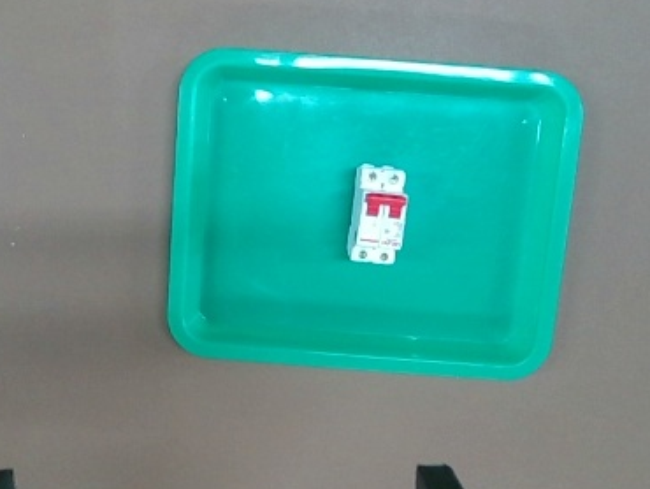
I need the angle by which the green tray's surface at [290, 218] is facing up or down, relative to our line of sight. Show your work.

Normal (right, down, forward): x=0.05, y=0.17, z=-0.98
Result: 8° down.

